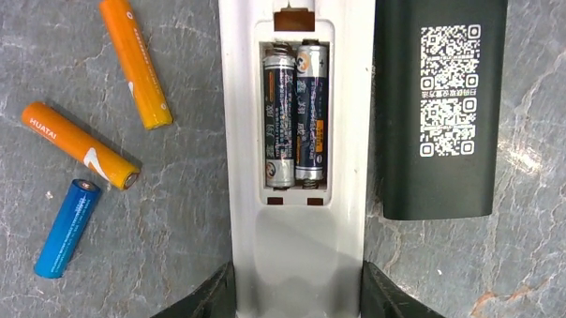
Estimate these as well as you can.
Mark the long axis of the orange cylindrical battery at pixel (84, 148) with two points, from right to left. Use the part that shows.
(133, 182) and (26, 107)
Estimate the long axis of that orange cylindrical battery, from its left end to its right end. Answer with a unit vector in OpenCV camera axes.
[0.81, 0.59, -0.03]
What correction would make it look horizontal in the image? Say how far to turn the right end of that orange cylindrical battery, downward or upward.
Turn it 35 degrees upward.
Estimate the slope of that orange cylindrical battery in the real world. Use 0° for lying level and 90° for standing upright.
0 degrees.
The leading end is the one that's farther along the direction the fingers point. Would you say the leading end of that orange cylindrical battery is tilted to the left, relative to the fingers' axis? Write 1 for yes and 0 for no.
1
